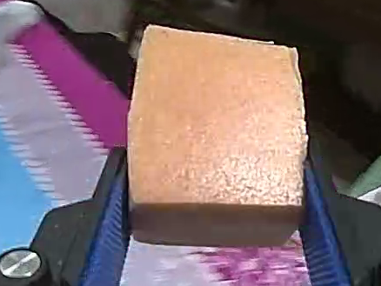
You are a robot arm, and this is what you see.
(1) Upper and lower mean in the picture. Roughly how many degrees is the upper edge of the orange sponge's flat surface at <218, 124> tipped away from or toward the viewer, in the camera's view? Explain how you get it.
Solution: Normal (right, down, forward): x=0.05, y=-0.46, z=-0.89
Result: away from the viewer by 29 degrees
